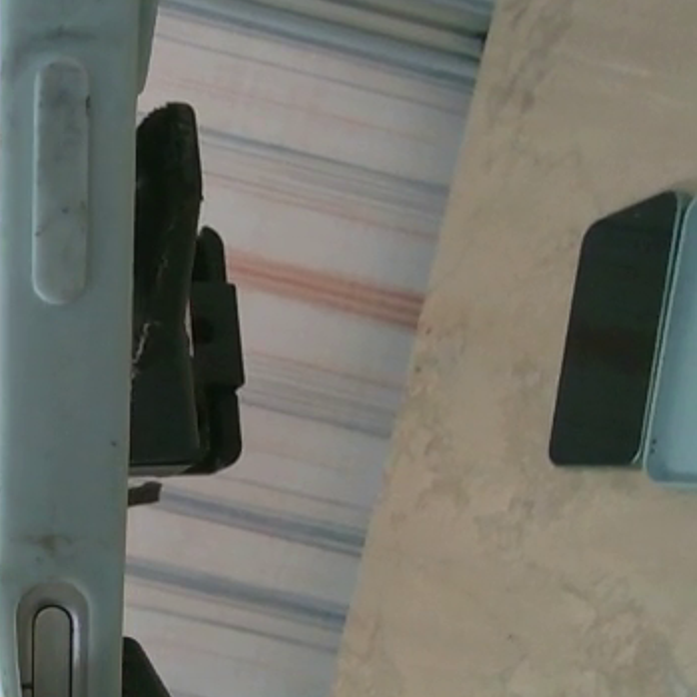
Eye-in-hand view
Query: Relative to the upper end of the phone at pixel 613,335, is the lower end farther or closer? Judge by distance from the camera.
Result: closer
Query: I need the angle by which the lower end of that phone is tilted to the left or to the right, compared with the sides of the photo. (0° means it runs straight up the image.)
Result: left by 11°
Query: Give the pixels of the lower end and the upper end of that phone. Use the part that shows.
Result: 587,470 and 641,192
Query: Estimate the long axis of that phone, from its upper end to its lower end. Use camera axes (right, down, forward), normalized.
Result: [-0.17, 0.97, -0.18]
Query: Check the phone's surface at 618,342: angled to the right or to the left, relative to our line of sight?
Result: left
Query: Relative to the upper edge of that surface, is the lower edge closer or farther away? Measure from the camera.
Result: closer
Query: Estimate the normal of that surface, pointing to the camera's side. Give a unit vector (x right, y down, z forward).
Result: [-0.91, -0.23, -0.35]
